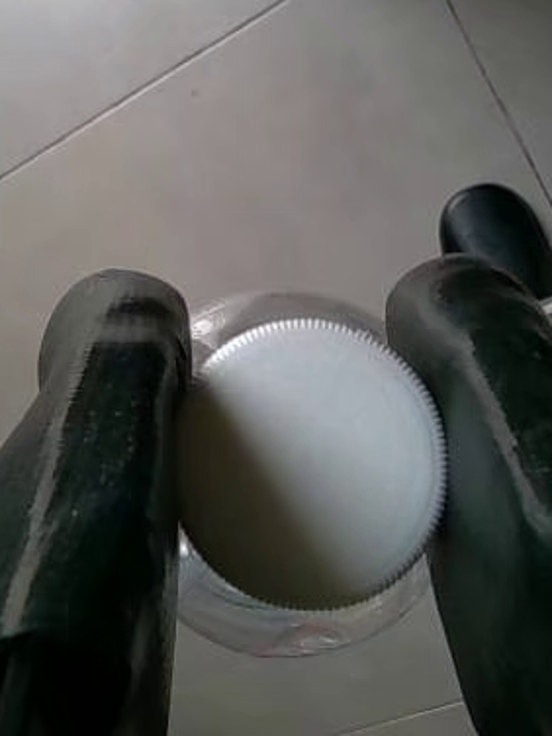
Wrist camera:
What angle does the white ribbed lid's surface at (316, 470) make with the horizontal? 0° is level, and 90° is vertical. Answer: 24 deg.
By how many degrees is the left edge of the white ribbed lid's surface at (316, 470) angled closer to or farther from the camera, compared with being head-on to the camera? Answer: Farther by 4 deg.
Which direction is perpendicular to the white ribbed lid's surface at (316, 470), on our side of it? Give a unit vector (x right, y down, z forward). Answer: [-0.12, -0.10, -0.99]
